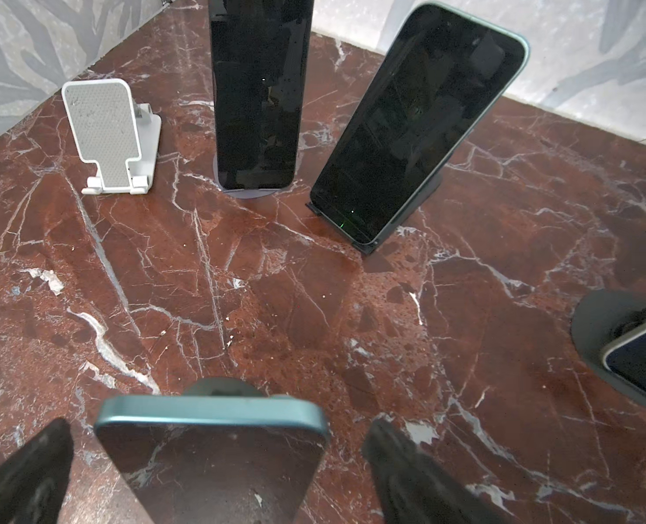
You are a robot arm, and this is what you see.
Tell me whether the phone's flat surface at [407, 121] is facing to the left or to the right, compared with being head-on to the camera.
left
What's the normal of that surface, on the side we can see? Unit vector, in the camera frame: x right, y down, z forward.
x=-0.48, y=0.35, z=-0.80
